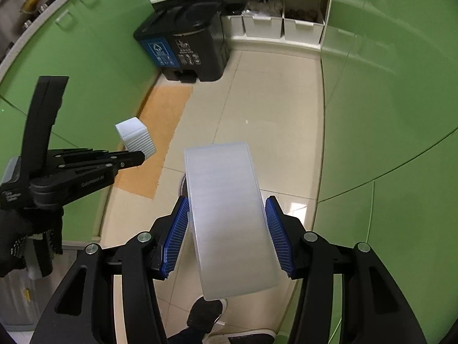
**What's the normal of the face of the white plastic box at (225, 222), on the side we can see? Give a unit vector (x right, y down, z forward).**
[0.01, -0.45, -0.89]

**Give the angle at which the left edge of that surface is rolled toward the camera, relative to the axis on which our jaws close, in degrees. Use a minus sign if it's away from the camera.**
0

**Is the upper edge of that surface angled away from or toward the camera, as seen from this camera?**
away

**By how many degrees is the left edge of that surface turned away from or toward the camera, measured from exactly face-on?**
0°

